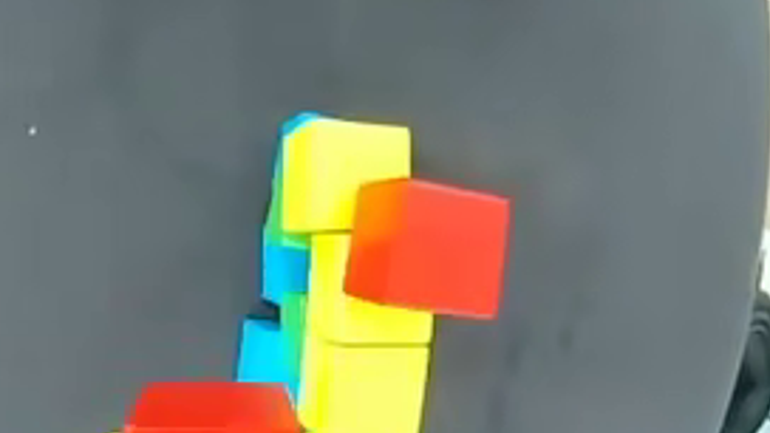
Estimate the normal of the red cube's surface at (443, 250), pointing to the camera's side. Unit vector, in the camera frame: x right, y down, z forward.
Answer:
x=0.34, y=0.05, z=-0.94
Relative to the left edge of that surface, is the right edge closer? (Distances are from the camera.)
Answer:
No.
